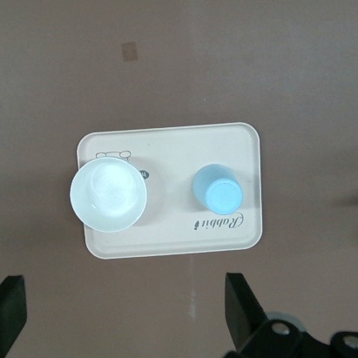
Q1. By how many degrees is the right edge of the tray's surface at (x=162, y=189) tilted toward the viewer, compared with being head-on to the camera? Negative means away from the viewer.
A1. -3

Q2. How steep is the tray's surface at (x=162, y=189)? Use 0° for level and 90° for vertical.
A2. 0°

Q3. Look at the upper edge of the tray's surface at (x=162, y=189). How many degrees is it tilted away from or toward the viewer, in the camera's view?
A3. toward the viewer by 12°

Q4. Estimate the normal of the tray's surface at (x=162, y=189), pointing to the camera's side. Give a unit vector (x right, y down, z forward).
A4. (0.09, 0.19, -0.98)

